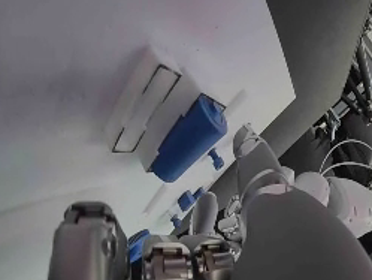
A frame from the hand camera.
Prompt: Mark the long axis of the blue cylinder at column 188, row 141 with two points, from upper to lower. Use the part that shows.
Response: column 219, row 106 and column 158, row 178

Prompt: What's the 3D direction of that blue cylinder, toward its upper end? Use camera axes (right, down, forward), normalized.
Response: [0.65, -0.62, -0.44]

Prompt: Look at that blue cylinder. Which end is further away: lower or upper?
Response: the lower end

